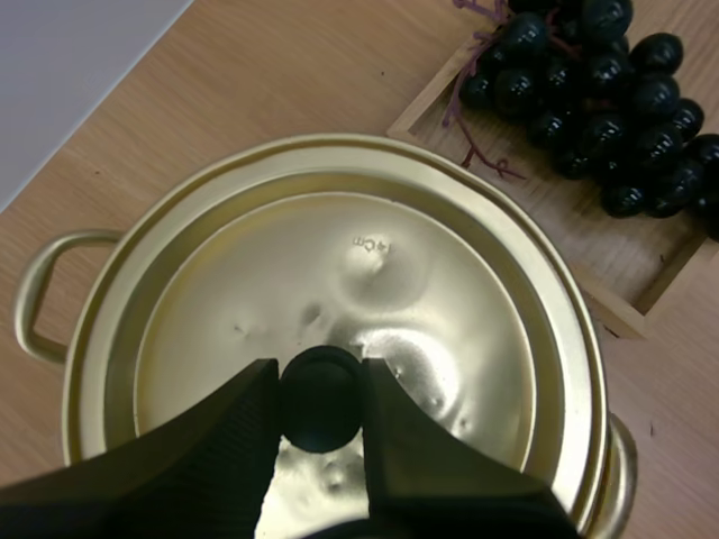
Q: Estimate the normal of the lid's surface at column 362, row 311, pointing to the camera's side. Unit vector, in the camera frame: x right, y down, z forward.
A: (-0.06, -0.07, -1.00)
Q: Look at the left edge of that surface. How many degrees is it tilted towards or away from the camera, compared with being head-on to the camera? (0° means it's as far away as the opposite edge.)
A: away from the camera by 3 degrees
